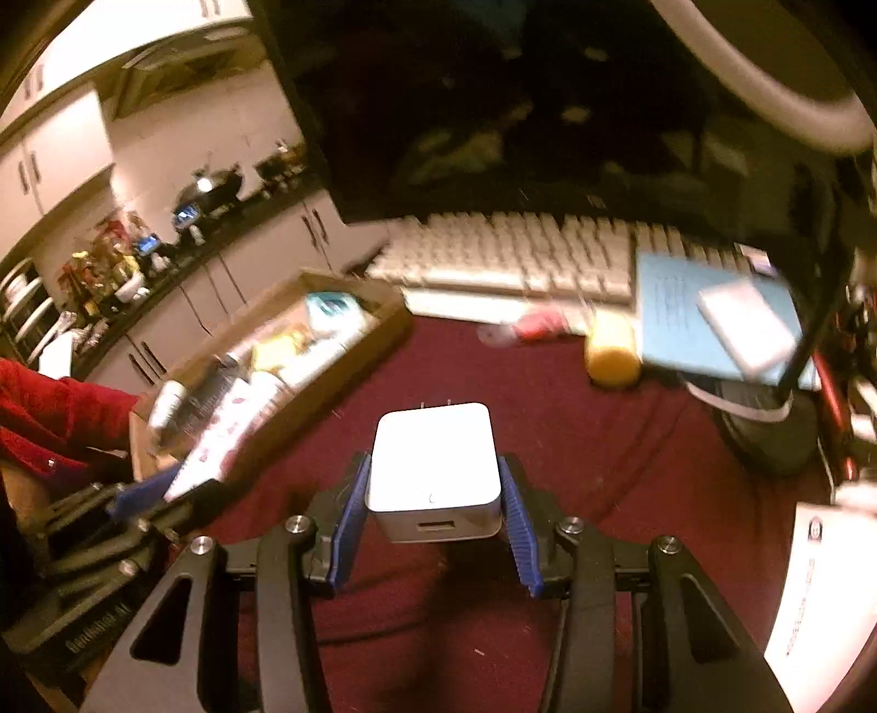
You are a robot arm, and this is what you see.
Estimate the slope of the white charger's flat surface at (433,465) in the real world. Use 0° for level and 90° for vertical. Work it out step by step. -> Normal (right, down, forward): [-0.14, -0.78, -0.61]
Up: [-0.21, -0.73, -0.65]
Result: 5 degrees.
